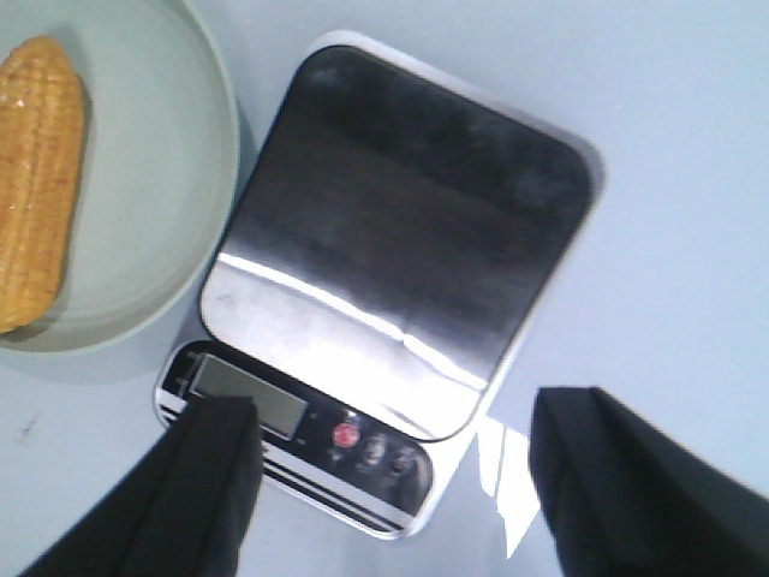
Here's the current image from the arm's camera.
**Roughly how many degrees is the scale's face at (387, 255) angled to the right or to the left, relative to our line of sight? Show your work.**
Normal (right, down, forward): [-0.10, 0.14, -0.99]
Result: To the left by 5°

